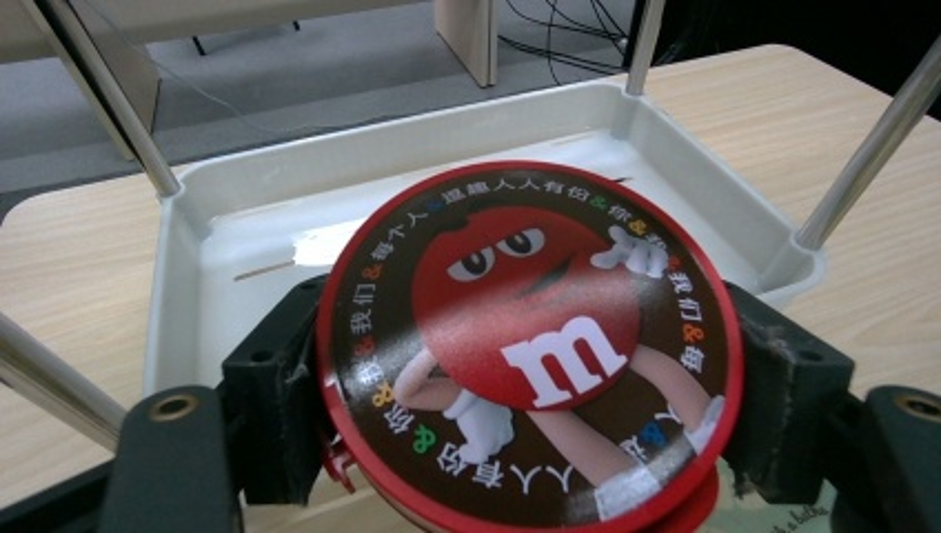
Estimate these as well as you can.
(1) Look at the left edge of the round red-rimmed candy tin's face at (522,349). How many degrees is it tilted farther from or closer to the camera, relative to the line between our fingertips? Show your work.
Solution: Normal (right, down, forward): x=-0.01, y=-0.55, z=-0.83
Line between the fingertips: x=1.00, y=0.00, z=0.00
Result: 1° farther
